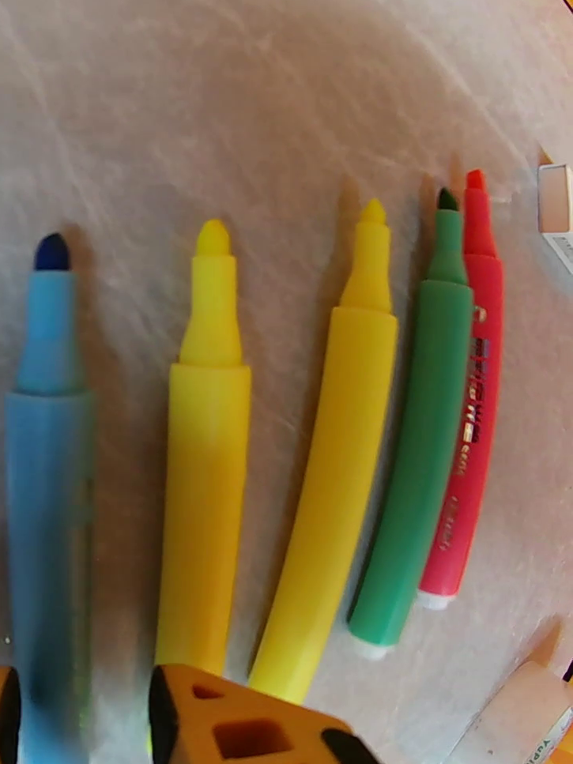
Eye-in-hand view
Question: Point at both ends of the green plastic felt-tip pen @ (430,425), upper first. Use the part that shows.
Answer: (449,189) and (361,654)

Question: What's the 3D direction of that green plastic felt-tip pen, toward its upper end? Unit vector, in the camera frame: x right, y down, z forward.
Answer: (0.18, -0.98, 0.01)

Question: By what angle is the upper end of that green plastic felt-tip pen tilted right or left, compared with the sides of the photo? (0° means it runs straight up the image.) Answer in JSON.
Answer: {"direction": "right", "degrees": 11}

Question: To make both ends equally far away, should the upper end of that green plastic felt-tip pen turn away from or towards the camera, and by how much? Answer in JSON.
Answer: {"turn": "away", "degrees": 1}

